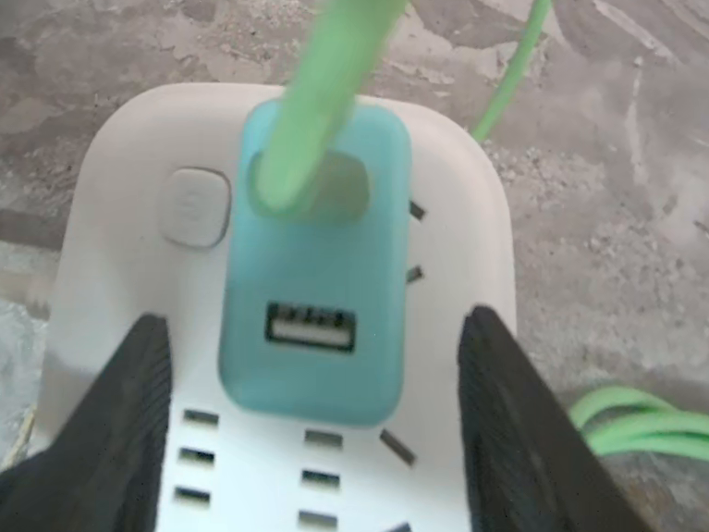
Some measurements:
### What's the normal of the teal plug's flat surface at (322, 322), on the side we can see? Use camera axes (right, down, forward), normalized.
[-0.05, 0.18, -0.98]

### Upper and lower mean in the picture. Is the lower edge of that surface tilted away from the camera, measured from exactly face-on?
Yes

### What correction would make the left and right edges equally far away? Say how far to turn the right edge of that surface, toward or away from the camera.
Turn it 6° away from the camera

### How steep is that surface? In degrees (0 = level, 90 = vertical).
4°

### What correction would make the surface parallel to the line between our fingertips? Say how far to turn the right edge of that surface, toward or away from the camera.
Turn it 8° away from the camera

